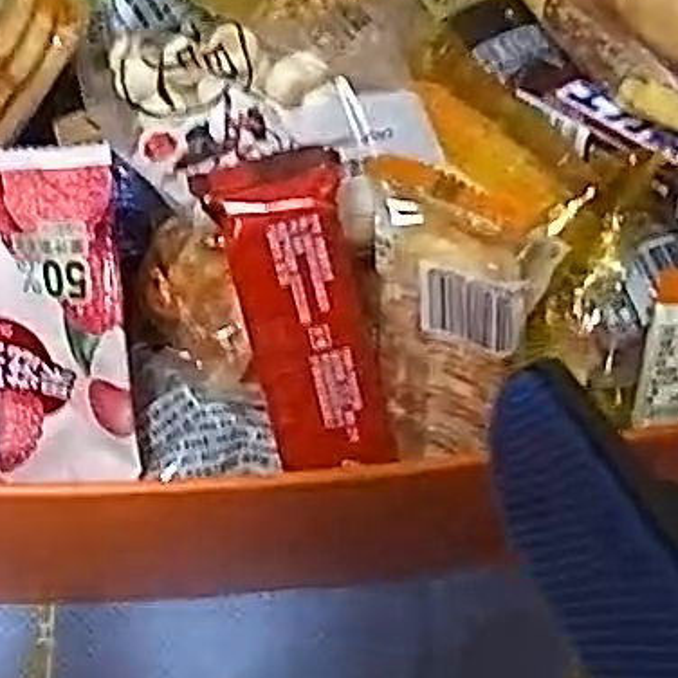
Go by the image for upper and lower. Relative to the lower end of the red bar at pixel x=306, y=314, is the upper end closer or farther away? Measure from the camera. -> closer
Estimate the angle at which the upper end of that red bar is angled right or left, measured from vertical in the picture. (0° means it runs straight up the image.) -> 14 deg left
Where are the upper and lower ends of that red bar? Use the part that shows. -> x=265, y=153 and x=343, y=475
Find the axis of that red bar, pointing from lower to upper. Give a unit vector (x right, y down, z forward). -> (-0.21, -0.87, -0.45)
